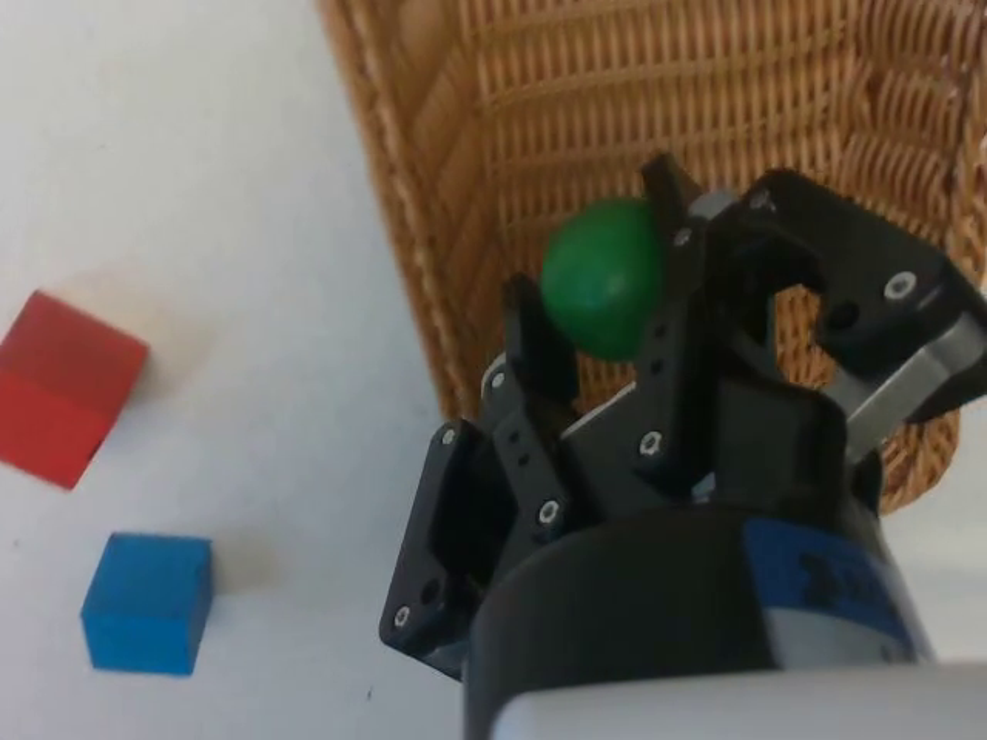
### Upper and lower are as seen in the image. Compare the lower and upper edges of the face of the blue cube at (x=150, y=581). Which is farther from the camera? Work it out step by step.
Normal (right, down, forward): [0.15, -0.76, -0.63]
Result: upper

